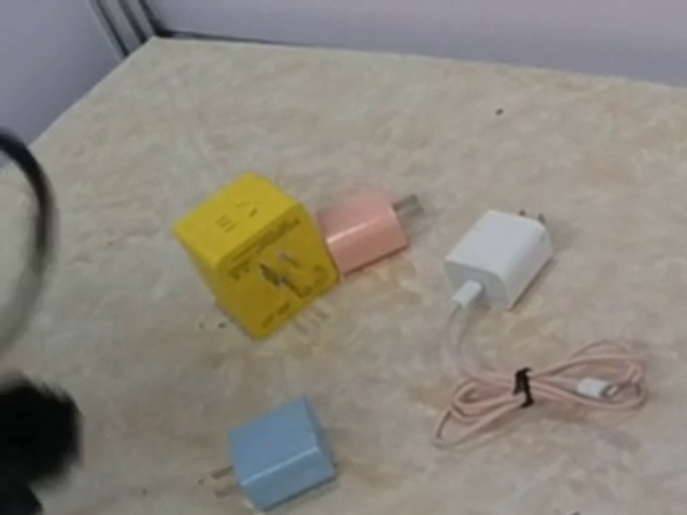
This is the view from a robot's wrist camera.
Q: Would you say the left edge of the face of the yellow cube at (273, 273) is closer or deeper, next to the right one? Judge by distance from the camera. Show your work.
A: Normal (right, down, forward): [0.46, 0.38, -0.80]
Result: Closer
